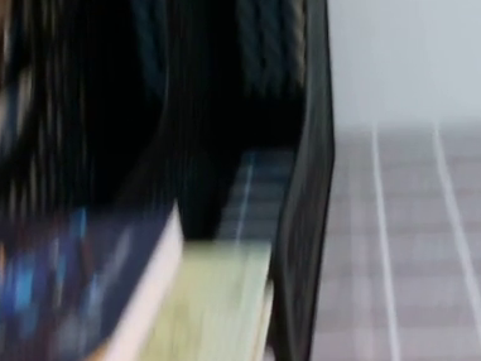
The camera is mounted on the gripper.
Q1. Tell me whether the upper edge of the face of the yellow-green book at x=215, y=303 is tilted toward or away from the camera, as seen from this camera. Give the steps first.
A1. Normal (right, down, forward): (-0.10, -0.82, -0.56)
Result: away from the camera

